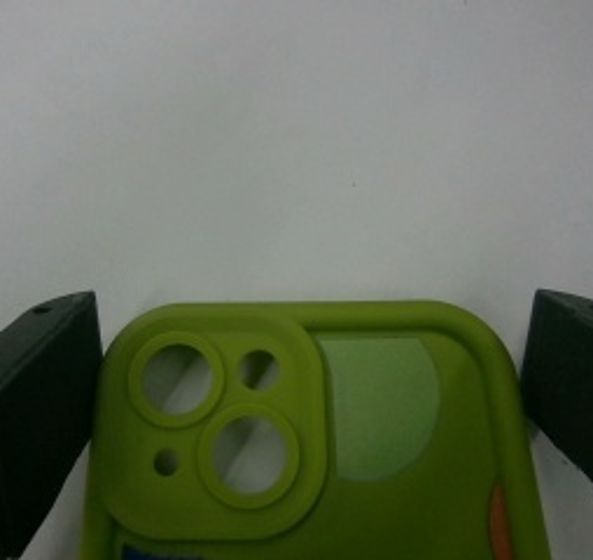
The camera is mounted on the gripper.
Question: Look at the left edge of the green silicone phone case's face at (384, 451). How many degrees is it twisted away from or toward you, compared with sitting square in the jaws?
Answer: 1° toward

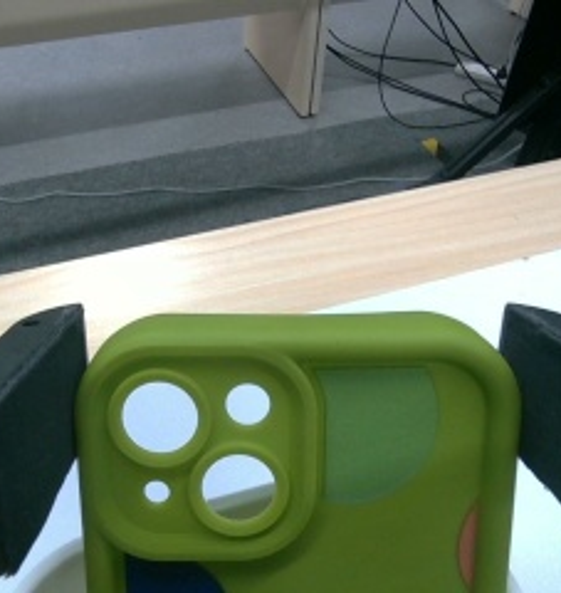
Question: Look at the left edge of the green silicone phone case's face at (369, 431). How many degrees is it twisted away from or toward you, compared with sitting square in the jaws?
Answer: 0°

